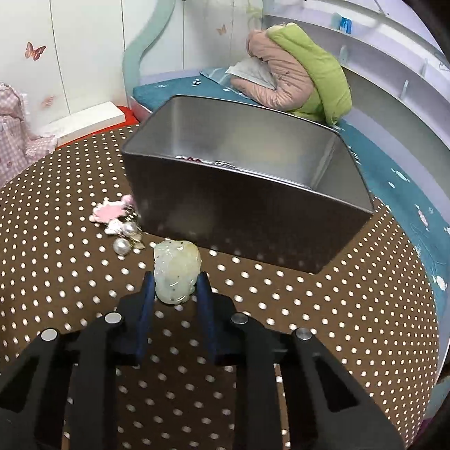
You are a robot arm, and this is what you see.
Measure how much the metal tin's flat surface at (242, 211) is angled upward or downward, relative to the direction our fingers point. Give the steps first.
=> Normal (right, down, forward): [-0.17, 0.76, -0.63]
Fingers: [-0.23, -0.25, 0.94]
Result: Downward by 39°
